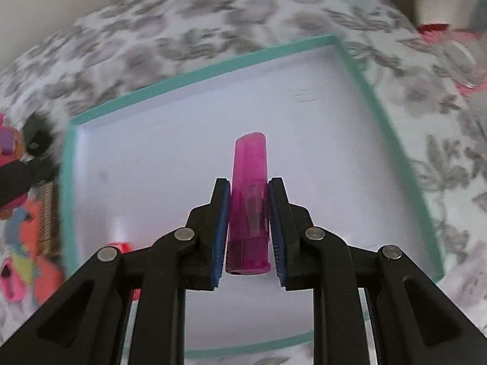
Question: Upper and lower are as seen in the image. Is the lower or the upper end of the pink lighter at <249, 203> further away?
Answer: upper

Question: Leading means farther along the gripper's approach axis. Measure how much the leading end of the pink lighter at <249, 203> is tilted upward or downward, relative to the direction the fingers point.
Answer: 27° up

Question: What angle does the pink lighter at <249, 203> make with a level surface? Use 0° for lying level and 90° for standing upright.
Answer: 20°

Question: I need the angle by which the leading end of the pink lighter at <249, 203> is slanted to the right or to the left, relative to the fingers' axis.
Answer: 3° right

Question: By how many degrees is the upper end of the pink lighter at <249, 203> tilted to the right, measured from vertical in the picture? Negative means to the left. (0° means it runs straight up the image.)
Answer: 3

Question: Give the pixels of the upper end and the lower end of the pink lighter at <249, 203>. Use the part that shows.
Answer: <252, 132> and <246, 274>

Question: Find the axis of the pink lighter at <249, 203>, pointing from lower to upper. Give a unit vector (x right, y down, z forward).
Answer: x=0.05, y=-0.83, z=0.56

